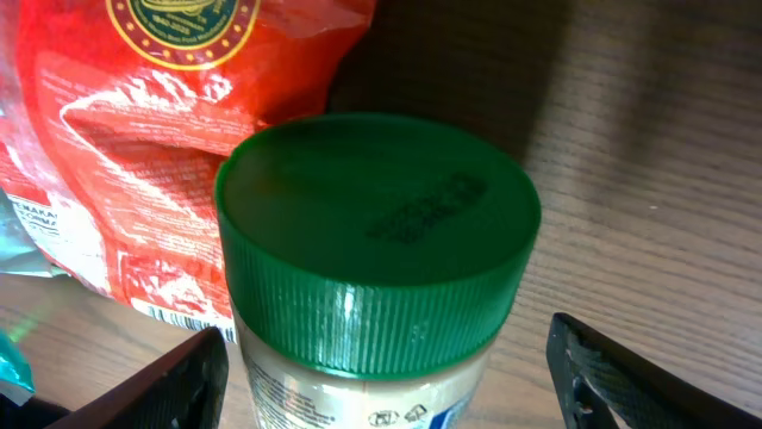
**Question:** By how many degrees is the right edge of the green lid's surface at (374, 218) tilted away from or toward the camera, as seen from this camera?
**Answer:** 6° away from the camera.

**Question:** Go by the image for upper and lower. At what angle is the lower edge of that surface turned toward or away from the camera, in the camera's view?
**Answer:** 46° toward the camera.

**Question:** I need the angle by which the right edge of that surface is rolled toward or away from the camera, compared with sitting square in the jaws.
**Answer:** 5° away from the camera.

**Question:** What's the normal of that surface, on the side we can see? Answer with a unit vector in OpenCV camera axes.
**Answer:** [0.09, -0.72, -0.69]

